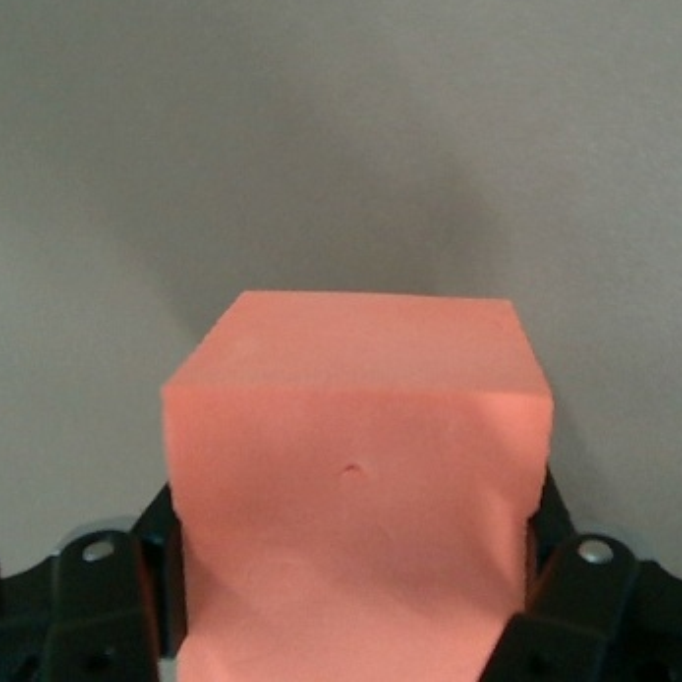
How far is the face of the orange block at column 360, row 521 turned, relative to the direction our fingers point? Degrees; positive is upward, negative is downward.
-5
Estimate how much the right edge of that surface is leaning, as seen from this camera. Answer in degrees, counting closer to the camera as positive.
5
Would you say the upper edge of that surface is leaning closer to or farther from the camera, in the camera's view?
Closer.
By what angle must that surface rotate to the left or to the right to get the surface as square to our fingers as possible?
Turn it 1° right.
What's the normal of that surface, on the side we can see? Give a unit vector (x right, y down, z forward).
(-0.10, 0.32, -0.94)
